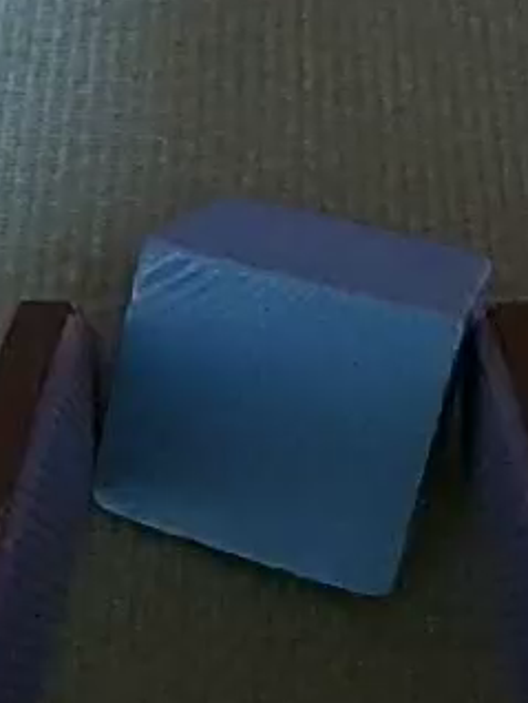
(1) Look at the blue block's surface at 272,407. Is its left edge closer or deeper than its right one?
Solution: deeper
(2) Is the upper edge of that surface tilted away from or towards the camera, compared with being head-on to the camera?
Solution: towards
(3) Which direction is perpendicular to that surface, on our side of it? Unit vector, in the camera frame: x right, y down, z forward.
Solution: x=-0.23, y=0.23, z=-0.95
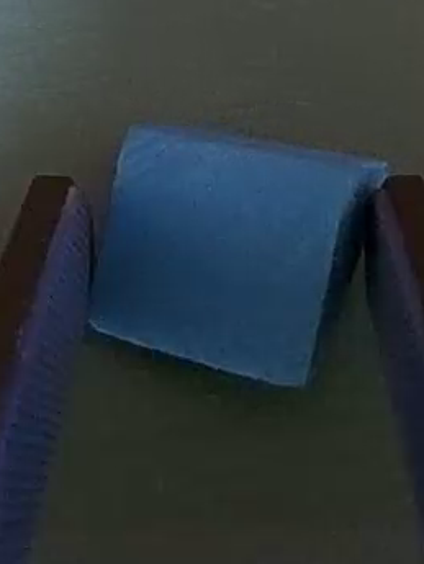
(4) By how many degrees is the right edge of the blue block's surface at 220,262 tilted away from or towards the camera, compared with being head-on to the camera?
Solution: 17 deg towards
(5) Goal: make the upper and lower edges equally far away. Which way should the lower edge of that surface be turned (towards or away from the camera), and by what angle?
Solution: turn it 6 deg towards the camera
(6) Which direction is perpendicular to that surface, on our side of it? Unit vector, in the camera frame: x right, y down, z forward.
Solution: x=-0.31, y=0.12, z=-0.94
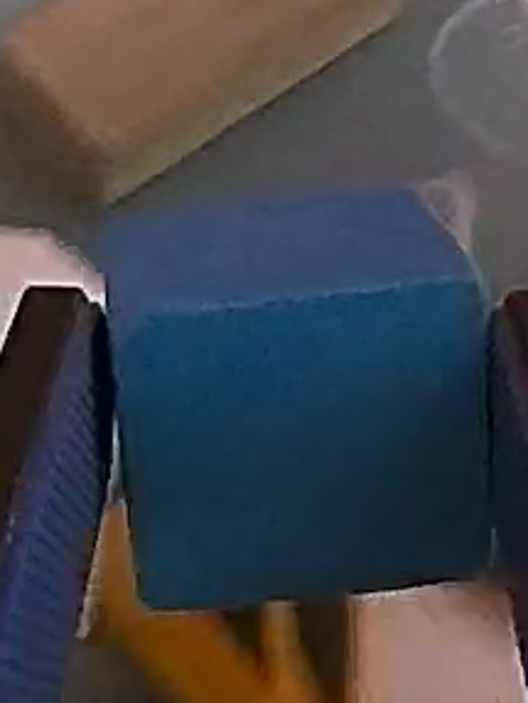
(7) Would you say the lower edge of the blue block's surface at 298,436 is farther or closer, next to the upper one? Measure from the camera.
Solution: farther
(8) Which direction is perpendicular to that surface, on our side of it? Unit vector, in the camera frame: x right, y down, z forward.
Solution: x=-0.01, y=0.36, z=-0.93
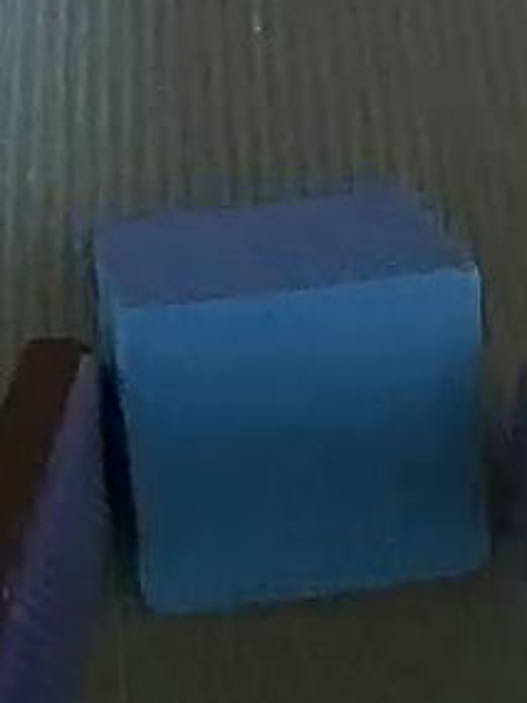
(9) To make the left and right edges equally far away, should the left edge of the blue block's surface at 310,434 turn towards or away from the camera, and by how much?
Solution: turn it 2 deg away from the camera
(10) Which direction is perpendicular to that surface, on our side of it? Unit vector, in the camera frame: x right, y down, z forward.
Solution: x=0.00, y=0.21, z=-0.98
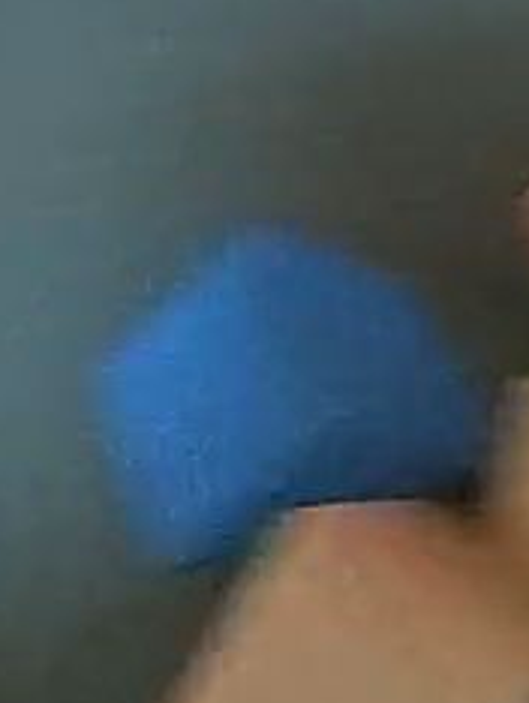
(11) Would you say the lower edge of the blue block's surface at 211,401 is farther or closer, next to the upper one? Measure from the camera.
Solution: closer
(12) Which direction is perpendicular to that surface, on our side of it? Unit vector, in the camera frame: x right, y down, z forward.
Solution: x=-0.68, y=-0.29, z=-0.67
